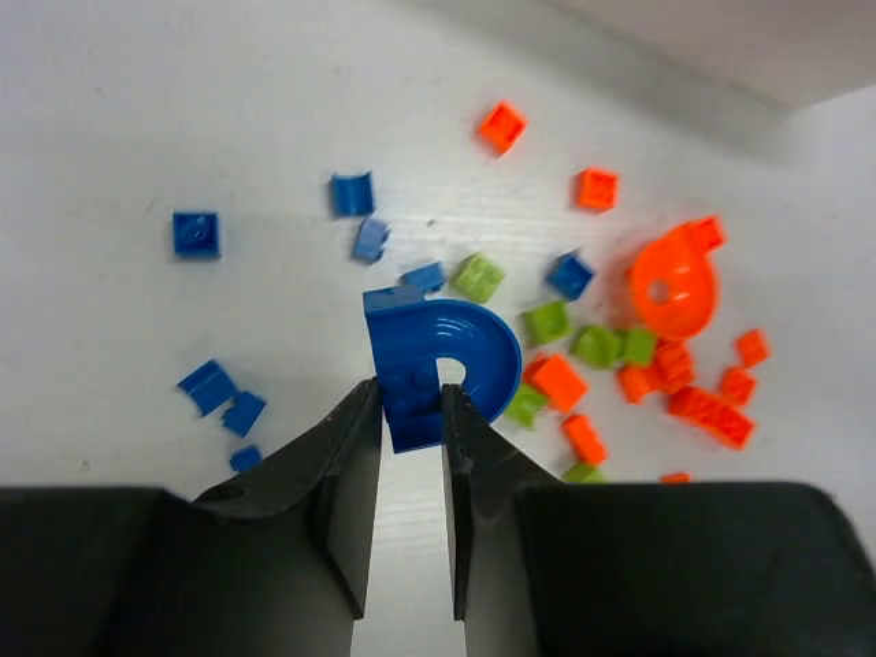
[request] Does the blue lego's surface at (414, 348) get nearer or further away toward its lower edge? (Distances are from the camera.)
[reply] Further away
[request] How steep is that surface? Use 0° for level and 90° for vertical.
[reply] 15 degrees
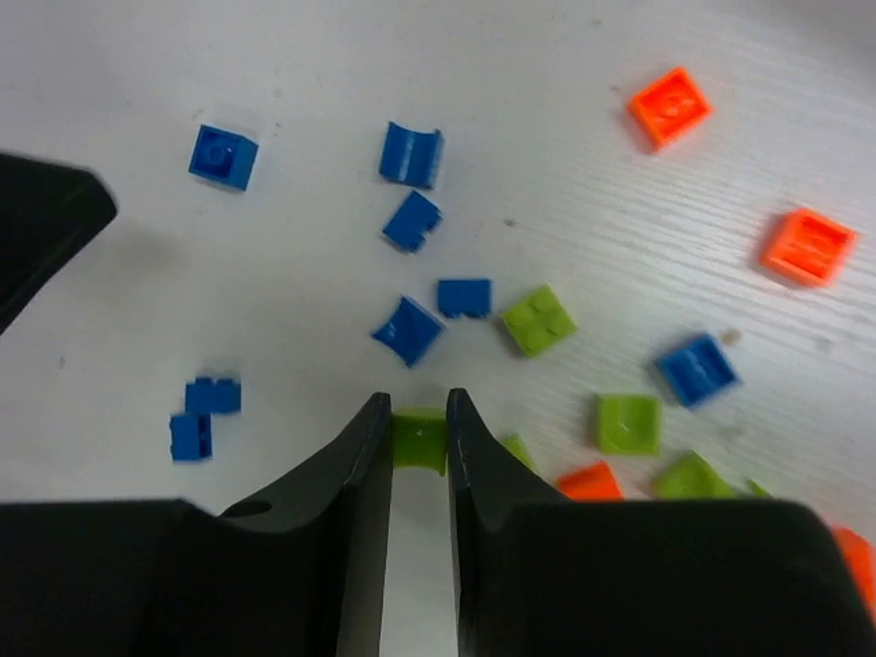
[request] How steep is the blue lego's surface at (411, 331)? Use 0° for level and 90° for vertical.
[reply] 10 degrees
